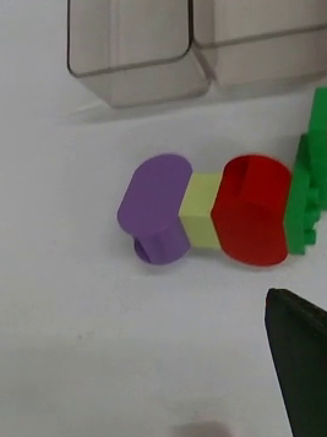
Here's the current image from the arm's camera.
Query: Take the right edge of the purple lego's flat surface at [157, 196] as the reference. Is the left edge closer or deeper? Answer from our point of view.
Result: Deeper.
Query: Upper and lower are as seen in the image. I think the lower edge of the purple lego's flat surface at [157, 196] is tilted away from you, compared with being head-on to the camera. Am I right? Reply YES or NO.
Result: NO
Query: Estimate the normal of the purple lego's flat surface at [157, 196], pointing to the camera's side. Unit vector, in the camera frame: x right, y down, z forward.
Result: x=-0.29, y=-0.58, z=-0.76
